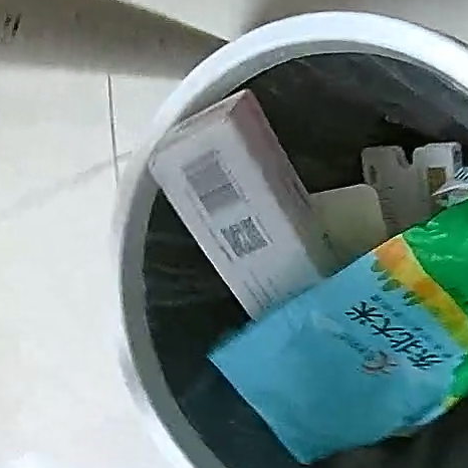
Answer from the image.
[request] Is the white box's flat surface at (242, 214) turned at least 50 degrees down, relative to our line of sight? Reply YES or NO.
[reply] NO
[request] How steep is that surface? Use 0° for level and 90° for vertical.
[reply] 33 degrees
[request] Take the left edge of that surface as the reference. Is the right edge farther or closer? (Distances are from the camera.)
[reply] closer
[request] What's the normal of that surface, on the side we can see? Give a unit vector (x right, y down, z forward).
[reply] x=-0.24, y=0.53, z=-0.81
